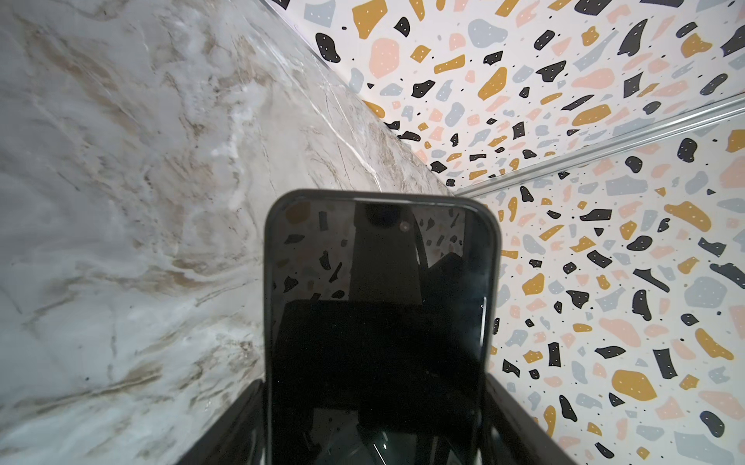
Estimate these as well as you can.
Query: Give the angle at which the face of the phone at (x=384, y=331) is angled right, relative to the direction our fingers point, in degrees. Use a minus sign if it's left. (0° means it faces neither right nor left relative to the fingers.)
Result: 1
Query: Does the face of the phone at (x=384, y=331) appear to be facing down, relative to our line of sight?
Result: yes
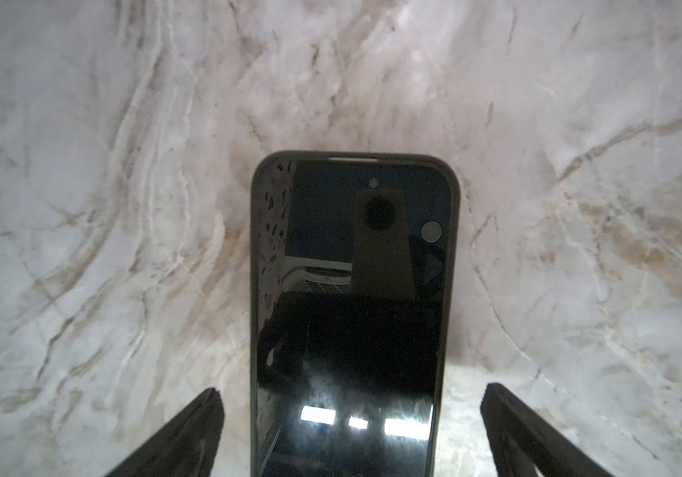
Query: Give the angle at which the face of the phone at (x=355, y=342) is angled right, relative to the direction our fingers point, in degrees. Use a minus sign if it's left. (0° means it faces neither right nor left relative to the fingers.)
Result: -6
